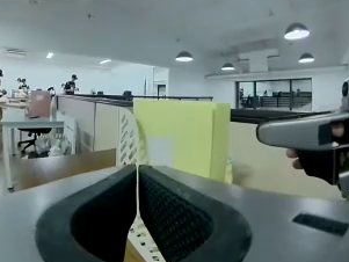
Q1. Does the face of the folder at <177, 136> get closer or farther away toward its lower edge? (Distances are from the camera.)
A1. farther away

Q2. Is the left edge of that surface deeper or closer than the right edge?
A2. deeper

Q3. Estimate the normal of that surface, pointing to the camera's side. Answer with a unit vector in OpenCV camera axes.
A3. x=-0.73, y=0.09, z=-0.68

